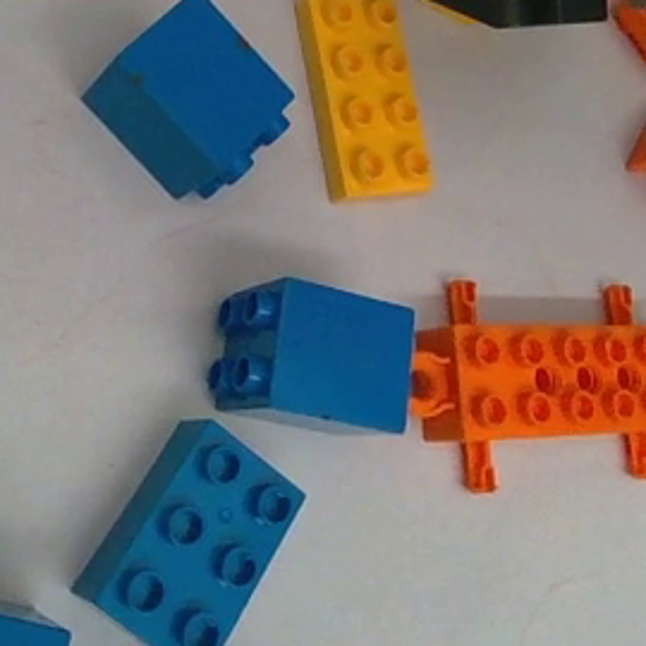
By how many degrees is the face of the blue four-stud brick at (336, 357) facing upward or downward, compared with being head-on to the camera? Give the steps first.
Normal (right, down, forward): (0.49, -0.09, -0.87)
Result: up by 4 deg

